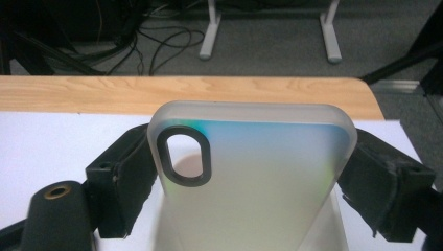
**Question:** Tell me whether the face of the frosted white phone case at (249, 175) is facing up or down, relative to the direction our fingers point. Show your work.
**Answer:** Normal (right, down, forward): x=-0.06, y=0.56, z=-0.83
Fingers: x=-0.01, y=-0.31, z=0.95
Result: down

